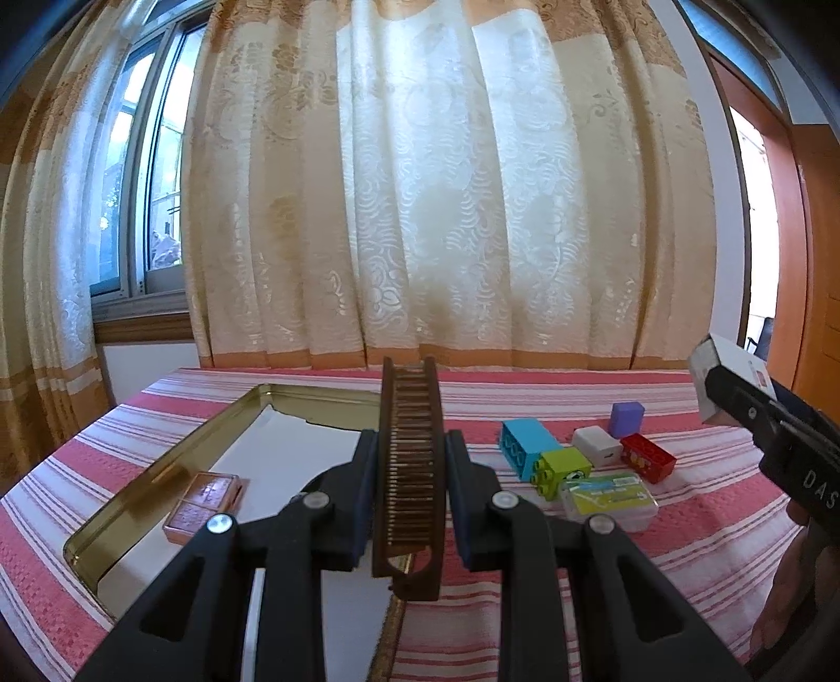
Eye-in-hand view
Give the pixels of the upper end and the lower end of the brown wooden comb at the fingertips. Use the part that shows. (411, 357) and (408, 601)
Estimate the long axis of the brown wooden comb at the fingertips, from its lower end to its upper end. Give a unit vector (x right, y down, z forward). [-0.01, -0.73, 0.69]
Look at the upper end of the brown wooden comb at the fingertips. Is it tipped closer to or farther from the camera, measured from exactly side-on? Farther
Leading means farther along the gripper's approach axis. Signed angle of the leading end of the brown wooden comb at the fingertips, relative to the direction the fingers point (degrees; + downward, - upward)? -34
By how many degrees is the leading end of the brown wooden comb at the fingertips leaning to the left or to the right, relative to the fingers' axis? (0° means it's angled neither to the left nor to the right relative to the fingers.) 1° right
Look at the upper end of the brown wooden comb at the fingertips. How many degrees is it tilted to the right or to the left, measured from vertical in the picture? 1° right
